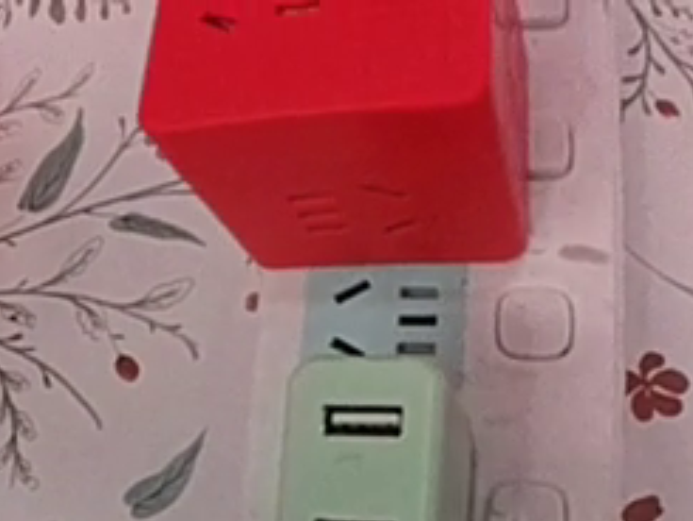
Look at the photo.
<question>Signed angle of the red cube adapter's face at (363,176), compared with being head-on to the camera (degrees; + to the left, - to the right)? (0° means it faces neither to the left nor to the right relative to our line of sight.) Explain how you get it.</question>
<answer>Normal (right, down, forward): [-0.02, 0.91, -0.42]
Result: 2</answer>
